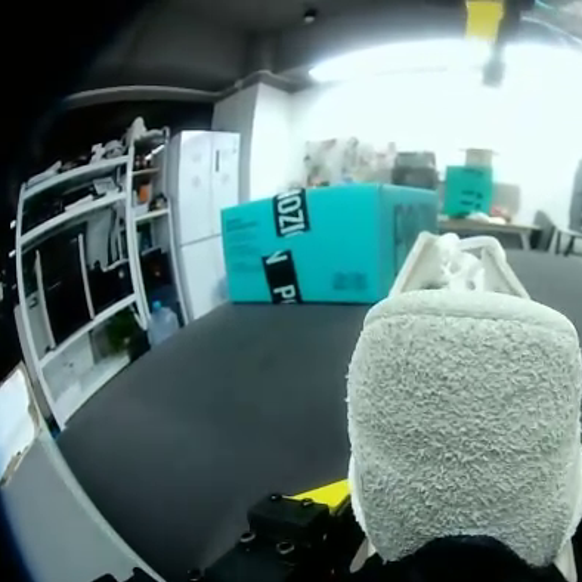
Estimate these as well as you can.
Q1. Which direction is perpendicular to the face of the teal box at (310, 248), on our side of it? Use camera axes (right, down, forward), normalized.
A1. x=-0.55, y=0.29, z=-0.78

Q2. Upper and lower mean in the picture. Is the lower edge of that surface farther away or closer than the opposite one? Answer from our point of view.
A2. farther away

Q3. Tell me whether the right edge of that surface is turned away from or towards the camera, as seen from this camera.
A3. towards

